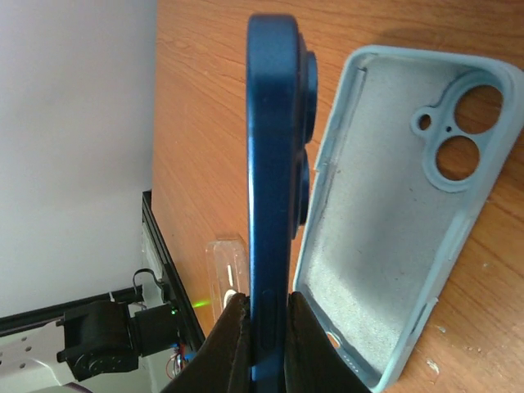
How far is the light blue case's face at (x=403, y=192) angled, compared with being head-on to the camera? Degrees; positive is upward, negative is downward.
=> -7
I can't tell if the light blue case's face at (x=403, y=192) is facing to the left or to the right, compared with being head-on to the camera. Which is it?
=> Left
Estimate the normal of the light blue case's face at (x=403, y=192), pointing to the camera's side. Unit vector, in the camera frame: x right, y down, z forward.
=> (-0.87, 0.10, -0.49)
